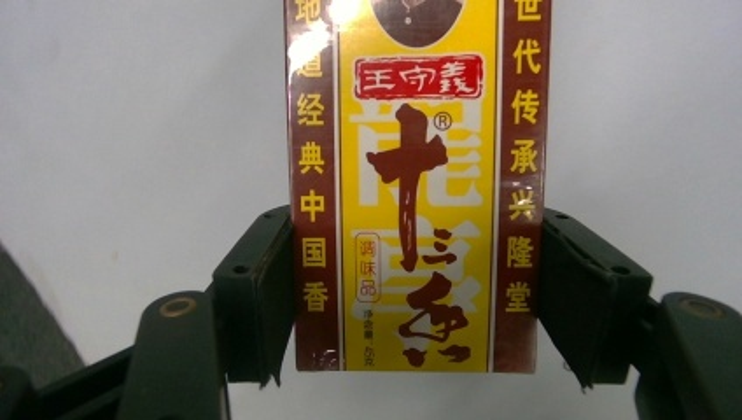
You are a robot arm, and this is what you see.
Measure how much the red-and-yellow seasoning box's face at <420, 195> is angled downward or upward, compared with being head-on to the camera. 6 deg down.
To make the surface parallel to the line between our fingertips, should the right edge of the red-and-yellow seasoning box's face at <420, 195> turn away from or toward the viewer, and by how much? Turn it 4 deg away from the viewer.
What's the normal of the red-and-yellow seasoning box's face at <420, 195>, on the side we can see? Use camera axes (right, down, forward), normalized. x=-0.06, y=0.13, z=-0.99
